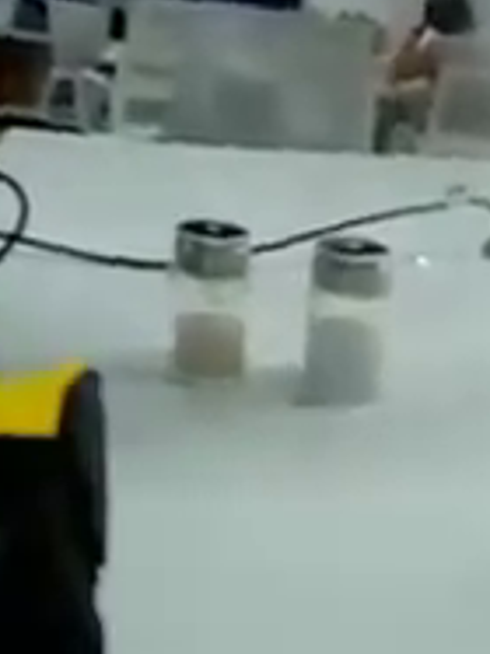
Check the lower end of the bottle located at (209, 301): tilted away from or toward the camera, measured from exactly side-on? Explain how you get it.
Ends: lower (205, 381); upper (214, 220)
Axis, upper to lower (right, down, forward): x=-0.08, y=0.92, z=0.39
Result: Away.
